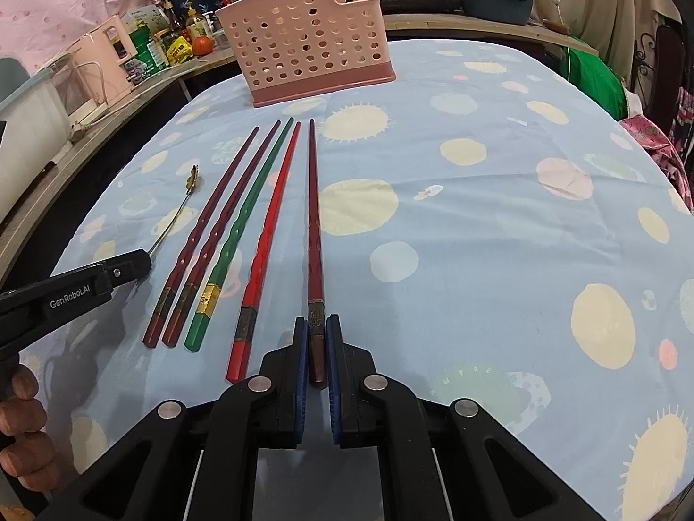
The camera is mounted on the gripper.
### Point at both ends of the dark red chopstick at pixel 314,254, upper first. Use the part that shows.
311,119 and 317,389

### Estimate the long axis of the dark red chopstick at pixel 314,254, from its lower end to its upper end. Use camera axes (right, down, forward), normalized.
[-0.09, -0.77, 0.63]

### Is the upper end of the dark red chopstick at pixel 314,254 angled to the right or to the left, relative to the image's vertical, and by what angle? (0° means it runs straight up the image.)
left by 1 degree

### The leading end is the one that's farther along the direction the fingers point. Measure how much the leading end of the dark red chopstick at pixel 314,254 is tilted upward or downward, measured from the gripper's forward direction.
up by 35 degrees

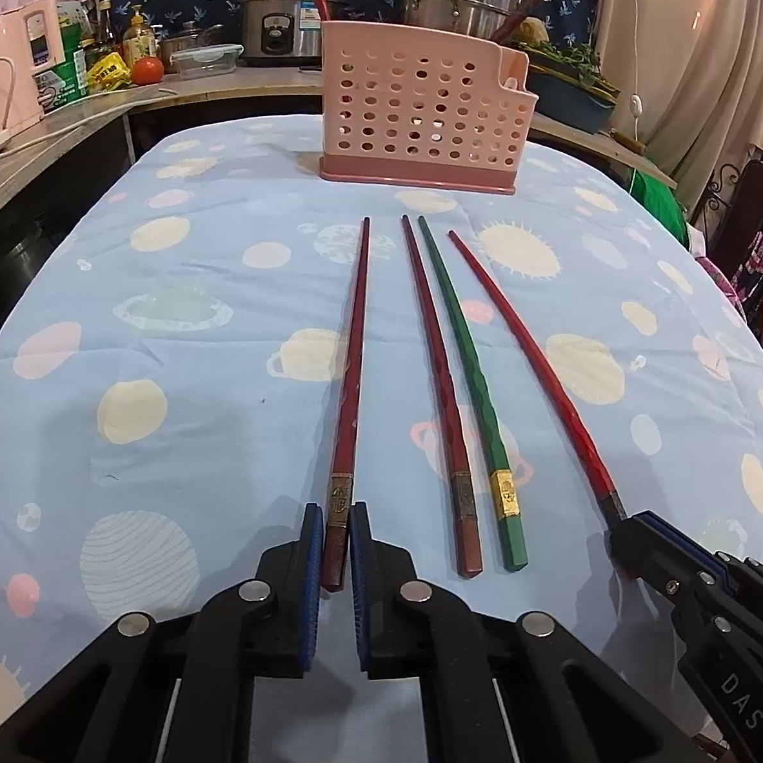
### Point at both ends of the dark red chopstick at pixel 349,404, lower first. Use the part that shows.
330,591 and 366,217

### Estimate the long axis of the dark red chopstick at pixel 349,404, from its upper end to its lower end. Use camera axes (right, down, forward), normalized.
[-0.03, 0.78, -0.63]

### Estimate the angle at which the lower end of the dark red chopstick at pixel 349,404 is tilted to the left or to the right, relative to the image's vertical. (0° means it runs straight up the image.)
left by 6 degrees

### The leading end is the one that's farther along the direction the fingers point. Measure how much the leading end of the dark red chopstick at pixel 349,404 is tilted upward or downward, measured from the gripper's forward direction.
up by 40 degrees

